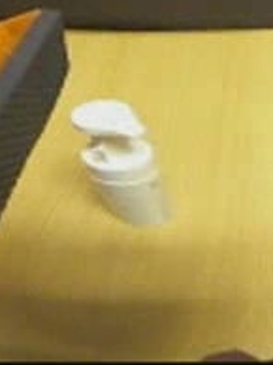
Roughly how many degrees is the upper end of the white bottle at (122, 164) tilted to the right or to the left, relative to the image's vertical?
left by 19°
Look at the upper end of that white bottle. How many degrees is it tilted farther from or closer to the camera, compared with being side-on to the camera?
closer by 46°
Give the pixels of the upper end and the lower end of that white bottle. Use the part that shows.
(101, 99) and (145, 226)
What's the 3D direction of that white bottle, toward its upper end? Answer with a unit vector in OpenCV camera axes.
x=-0.16, y=-0.66, z=-0.74
